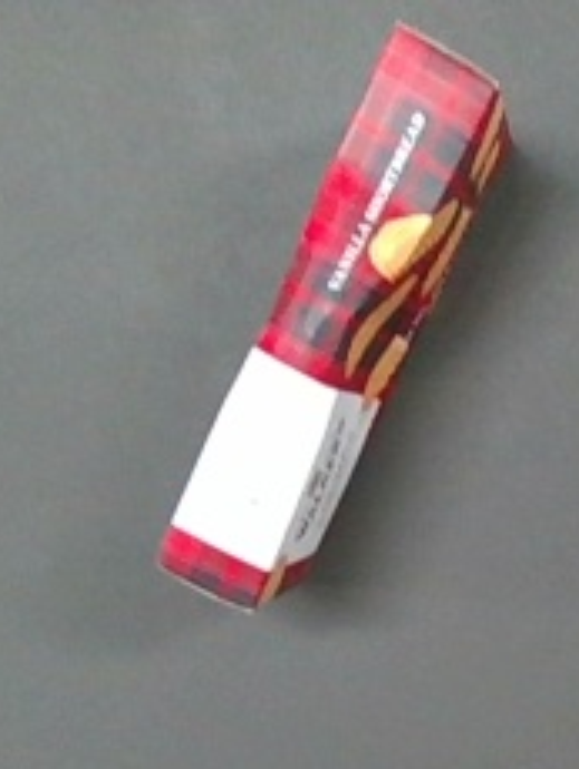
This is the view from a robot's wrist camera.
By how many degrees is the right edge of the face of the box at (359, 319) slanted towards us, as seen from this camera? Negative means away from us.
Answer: 7
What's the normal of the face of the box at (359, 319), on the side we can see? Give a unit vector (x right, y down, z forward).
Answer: [-0.17, -0.05, -0.98]
